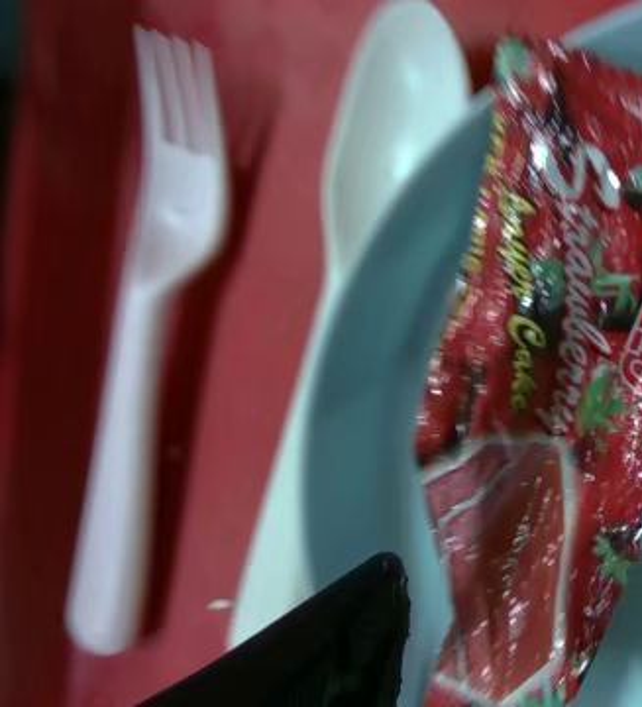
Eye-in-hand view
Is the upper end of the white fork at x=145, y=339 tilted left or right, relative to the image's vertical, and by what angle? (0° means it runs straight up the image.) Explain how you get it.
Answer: Ends: upper x=201, y=46; lower x=83, y=657
Result: 11° right
